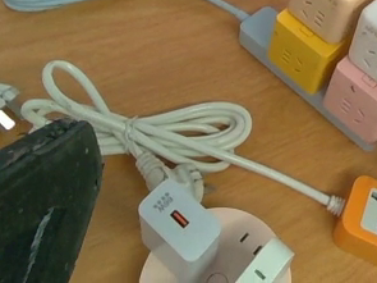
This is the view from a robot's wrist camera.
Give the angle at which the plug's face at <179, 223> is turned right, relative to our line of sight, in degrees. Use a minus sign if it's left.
-1
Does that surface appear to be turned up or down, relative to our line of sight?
Up.
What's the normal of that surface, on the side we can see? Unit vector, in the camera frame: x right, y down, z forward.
(0.00, -0.47, -0.88)
